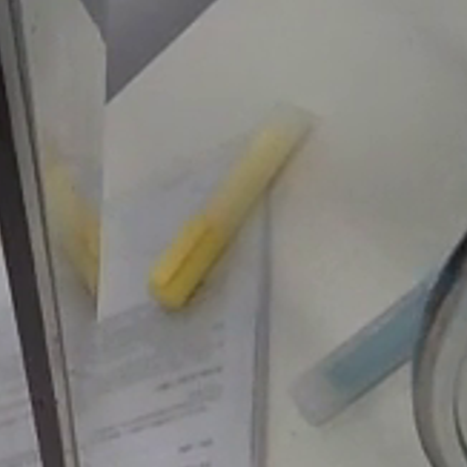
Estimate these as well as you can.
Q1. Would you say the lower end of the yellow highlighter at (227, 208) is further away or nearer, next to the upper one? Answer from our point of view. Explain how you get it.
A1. Ends: lower (157, 302); upper (301, 109)
Axis, upper to lower (right, down, forward): x=-0.54, y=0.73, z=-0.42
Result: nearer

